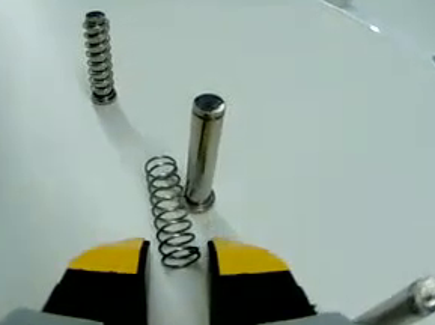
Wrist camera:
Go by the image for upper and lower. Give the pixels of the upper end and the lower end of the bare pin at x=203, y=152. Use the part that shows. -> x=209, y=93 and x=195, y=211
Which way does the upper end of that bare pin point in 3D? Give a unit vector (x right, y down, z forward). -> (0.11, -0.66, -0.75)
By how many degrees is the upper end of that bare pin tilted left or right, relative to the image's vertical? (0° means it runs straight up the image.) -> 7° right
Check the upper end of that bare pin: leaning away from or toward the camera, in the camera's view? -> toward
